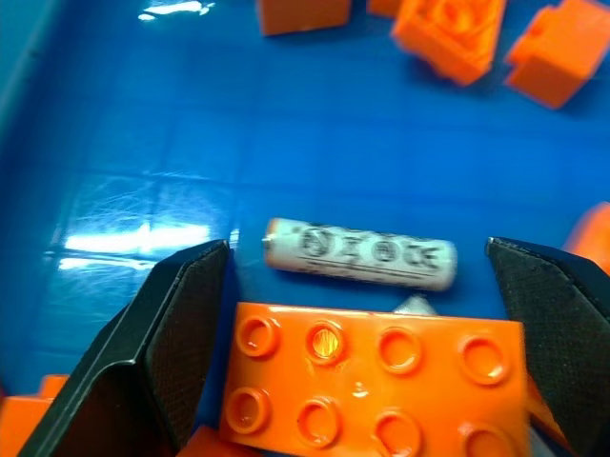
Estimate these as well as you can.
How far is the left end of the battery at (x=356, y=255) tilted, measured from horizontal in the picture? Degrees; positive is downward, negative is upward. -9
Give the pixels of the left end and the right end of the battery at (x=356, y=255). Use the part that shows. (x=262, y=241) and (x=456, y=270)
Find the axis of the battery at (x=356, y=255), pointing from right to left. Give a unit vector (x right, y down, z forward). x=-0.99, y=-0.15, z=0.02
